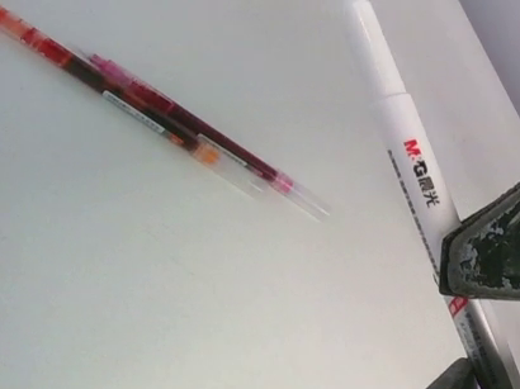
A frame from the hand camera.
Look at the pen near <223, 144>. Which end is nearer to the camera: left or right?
left

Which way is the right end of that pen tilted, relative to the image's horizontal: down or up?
down

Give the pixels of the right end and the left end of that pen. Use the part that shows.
<328, 213> and <90, 55>

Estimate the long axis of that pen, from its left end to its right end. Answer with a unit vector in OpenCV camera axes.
(0.81, 0.54, 0.24)

